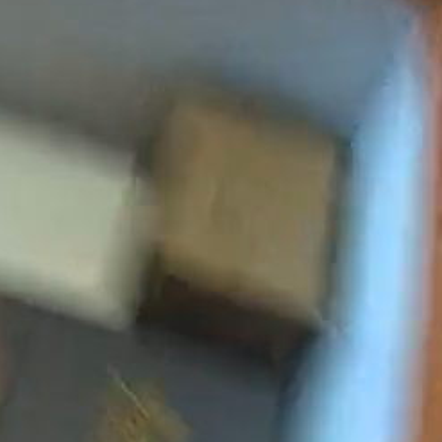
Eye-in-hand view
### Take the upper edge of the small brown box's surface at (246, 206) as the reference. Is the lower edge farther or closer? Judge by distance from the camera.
closer

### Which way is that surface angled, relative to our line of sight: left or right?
right

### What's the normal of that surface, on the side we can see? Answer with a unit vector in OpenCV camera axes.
[0.28, -0.56, -0.78]

